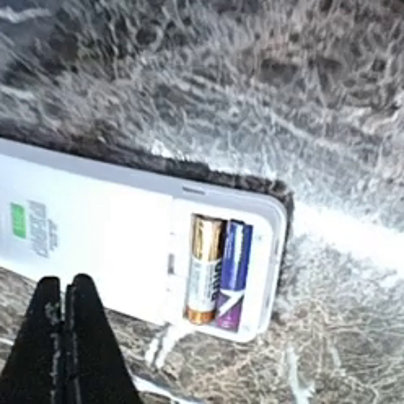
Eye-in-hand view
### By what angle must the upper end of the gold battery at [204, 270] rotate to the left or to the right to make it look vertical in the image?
Turn it 6 degrees left

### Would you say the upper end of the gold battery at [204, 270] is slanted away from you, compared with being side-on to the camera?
No

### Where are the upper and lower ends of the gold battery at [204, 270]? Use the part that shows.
[209, 216] and [198, 323]

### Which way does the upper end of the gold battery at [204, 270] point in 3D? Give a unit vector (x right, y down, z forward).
x=0.06, y=-0.90, z=-0.44

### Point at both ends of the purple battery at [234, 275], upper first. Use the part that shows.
[241, 221] and [226, 329]

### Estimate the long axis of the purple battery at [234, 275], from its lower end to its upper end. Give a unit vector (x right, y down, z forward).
x=0.06, y=-0.88, z=-0.47

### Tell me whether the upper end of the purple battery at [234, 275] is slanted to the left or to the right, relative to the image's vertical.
Right

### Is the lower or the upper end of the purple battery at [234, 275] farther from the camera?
Lower

